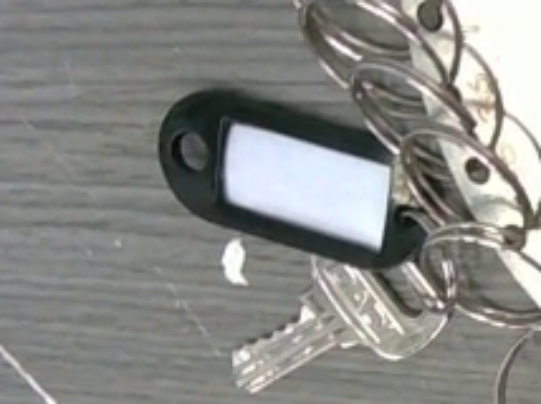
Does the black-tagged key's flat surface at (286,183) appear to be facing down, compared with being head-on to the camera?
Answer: yes
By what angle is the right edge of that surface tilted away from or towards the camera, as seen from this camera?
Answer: 36 deg towards
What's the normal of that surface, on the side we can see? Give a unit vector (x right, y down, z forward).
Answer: (-0.58, 0.24, -0.78)
